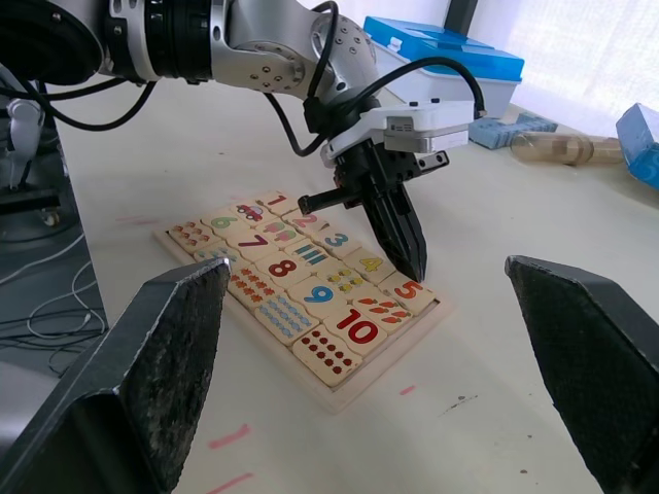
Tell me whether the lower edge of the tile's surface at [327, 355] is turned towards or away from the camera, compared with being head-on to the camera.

Towards the camera

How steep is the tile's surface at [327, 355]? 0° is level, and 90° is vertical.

4°

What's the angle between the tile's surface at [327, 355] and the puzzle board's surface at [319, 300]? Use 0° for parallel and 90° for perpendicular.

3°

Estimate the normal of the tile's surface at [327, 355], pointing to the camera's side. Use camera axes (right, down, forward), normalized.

(0.09, -0.76, -0.65)

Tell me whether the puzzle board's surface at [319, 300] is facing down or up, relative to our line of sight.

Up

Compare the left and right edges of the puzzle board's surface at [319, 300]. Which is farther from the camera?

The right edge

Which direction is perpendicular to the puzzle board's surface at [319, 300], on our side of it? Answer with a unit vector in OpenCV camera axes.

(0.12, -0.79, -0.61)

